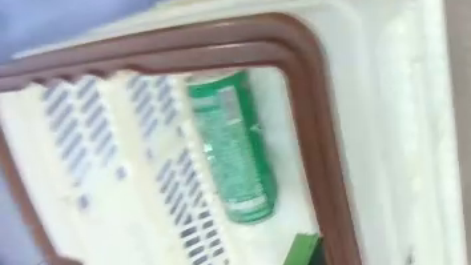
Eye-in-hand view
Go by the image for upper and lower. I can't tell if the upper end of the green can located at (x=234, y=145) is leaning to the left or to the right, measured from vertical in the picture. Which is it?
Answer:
left
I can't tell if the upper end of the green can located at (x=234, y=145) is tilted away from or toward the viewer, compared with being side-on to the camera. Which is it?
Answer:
toward
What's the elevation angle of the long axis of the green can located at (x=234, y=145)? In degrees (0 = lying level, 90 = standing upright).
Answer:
0 degrees
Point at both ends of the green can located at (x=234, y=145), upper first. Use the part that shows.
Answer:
(x=214, y=69) and (x=258, y=221)
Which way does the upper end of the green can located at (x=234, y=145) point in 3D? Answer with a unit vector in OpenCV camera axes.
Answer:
x=-0.25, y=-0.91, z=-0.33
